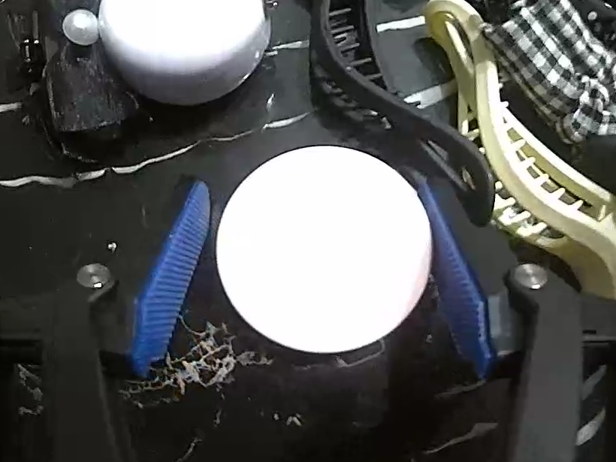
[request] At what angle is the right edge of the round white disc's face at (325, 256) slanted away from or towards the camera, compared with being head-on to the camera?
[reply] towards by 2°
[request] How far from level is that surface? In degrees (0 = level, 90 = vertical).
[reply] 3°
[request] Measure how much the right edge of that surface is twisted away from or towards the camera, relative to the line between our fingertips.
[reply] towards by 3°
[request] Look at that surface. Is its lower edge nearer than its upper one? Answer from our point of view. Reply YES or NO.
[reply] YES
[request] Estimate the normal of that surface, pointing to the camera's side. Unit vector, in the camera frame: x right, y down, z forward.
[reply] (-0.07, -0.21, -0.97)
